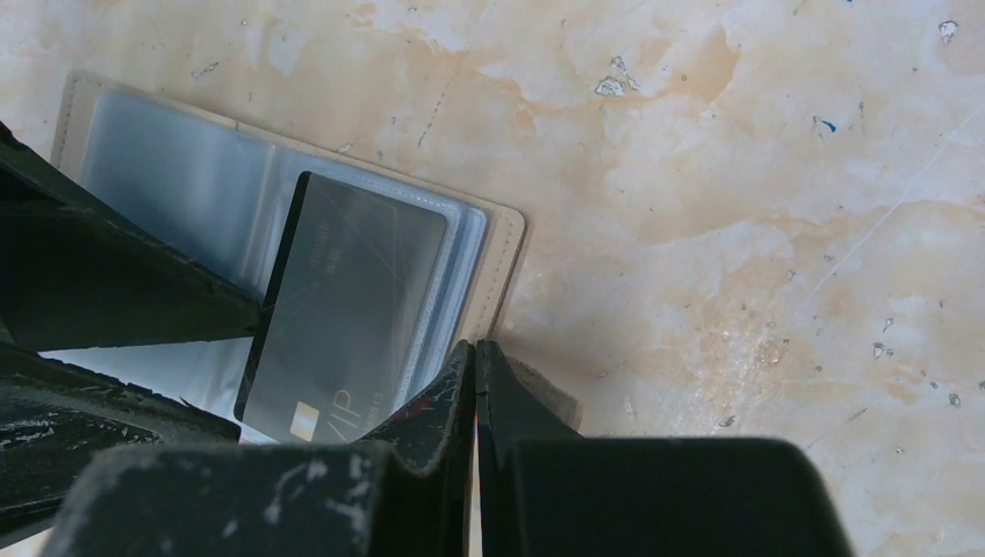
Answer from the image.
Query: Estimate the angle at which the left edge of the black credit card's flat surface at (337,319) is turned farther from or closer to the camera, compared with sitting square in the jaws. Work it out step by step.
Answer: Normal (right, down, forward): [-0.20, 0.00, -0.98]
Line between the fingertips: [1.00, 0.01, 0.01]
Result: 12° farther from the camera
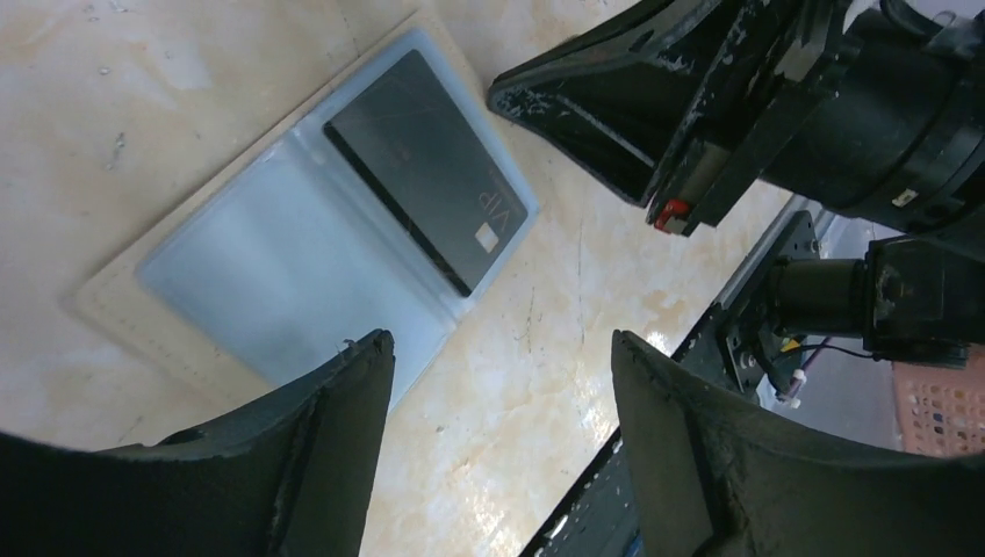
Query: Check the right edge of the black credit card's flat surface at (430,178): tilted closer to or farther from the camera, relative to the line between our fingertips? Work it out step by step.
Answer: Normal (right, down, forward): [0.64, 0.01, -0.77]
Line between the fingertips: [1.00, 0.00, -0.02]
Result: Farther from the camera
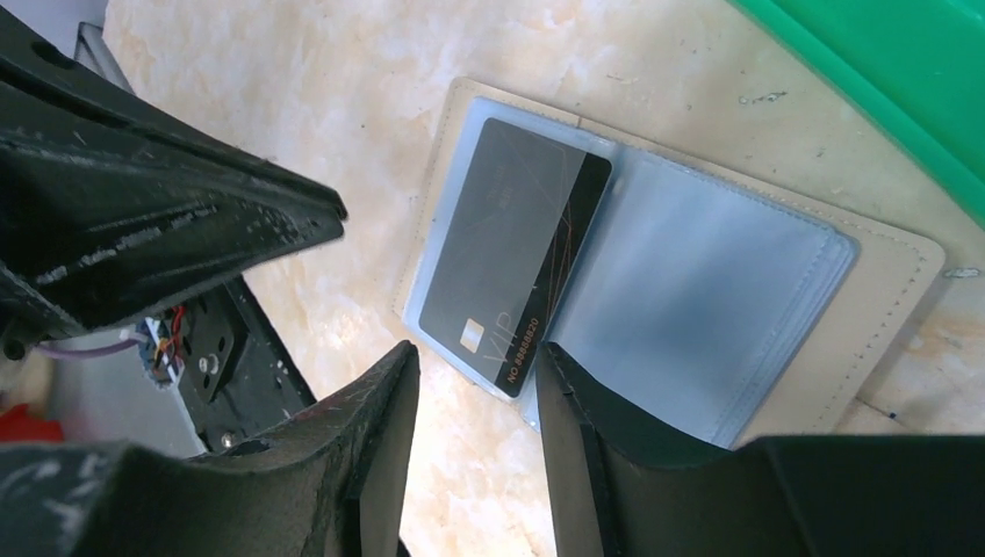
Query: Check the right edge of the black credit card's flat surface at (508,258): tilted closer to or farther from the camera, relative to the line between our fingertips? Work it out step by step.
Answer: Normal (right, down, forward): [-0.62, 0.00, -0.78]
Line between the fingertips: [1.00, 0.01, 0.01]
Result: Closer to the camera
